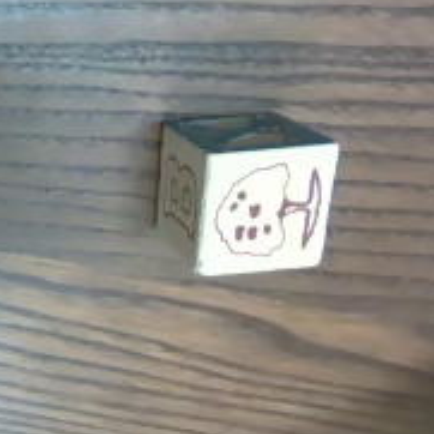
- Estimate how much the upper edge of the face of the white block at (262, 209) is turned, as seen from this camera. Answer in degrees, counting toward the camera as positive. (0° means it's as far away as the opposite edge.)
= 22
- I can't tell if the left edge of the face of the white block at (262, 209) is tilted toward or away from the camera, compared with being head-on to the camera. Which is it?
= Toward.
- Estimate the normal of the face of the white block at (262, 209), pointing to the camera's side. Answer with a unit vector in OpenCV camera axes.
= x=0.39, y=0.35, z=-0.85
